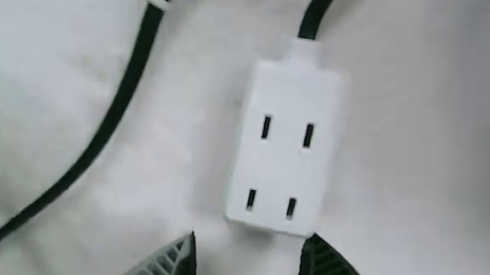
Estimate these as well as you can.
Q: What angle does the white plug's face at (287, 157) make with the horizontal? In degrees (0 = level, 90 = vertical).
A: 8 degrees
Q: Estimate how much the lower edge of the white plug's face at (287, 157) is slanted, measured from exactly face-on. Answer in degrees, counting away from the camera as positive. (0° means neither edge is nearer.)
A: 8
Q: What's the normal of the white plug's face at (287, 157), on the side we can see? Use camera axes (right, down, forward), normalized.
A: x=-0.06, y=0.09, z=-0.99
